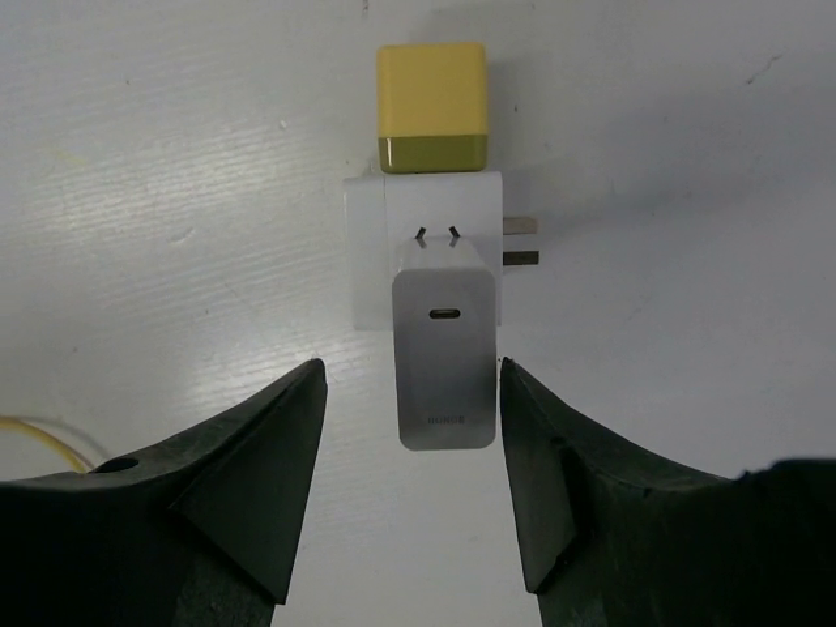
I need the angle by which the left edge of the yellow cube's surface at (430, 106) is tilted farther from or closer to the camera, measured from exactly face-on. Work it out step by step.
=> Normal (right, down, forward): x=-0.06, y=0.19, z=-0.98
Result: farther from the camera by 2°
